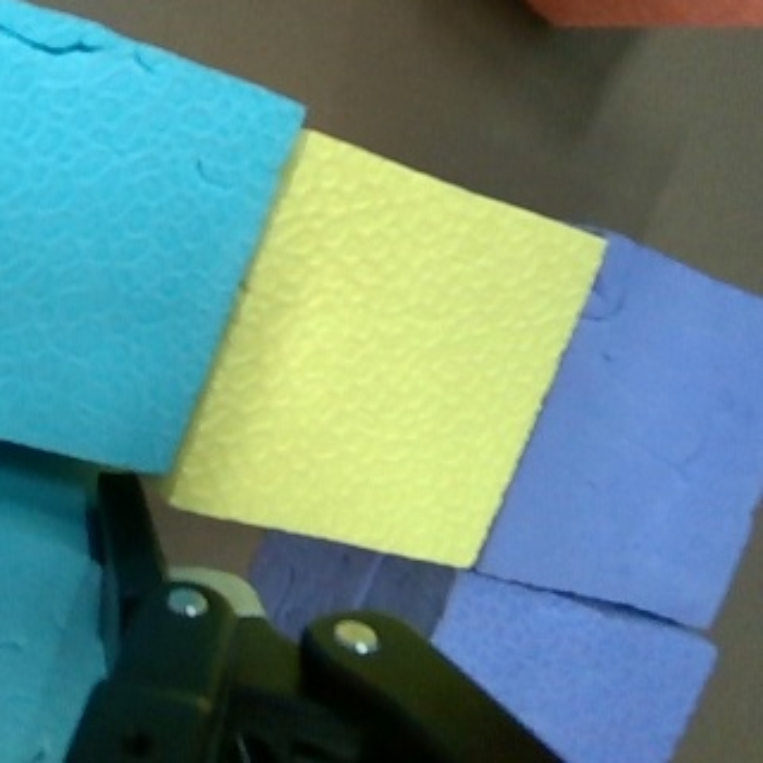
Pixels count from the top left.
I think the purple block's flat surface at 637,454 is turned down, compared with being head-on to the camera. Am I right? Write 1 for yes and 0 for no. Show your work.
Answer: Normal (right, down, forward): x=0.60, y=0.30, z=-0.74
Result: 1
